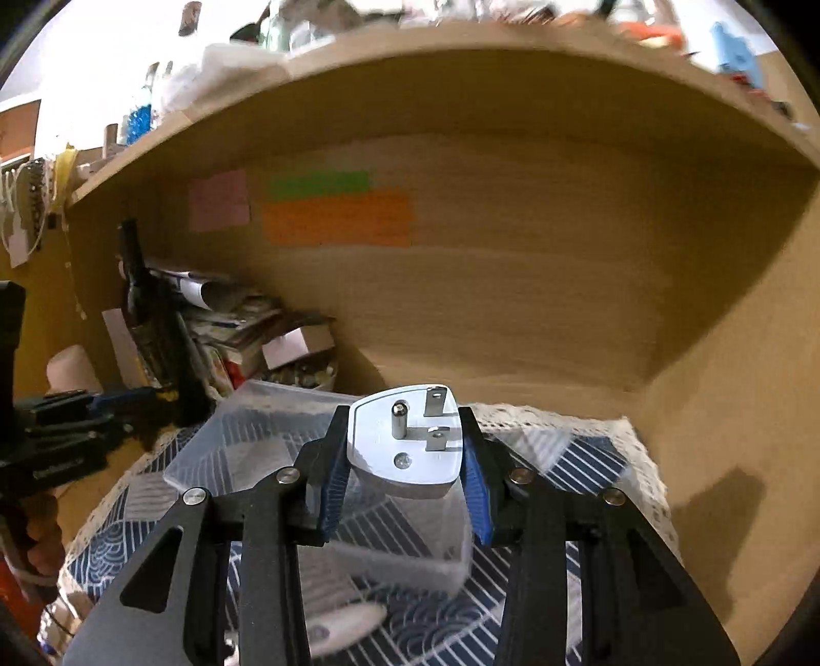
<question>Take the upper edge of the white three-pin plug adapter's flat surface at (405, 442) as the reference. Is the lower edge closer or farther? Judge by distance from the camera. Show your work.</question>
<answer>Normal (right, down, forward): x=-0.08, y=-0.69, z=-0.72
Result: closer</answer>
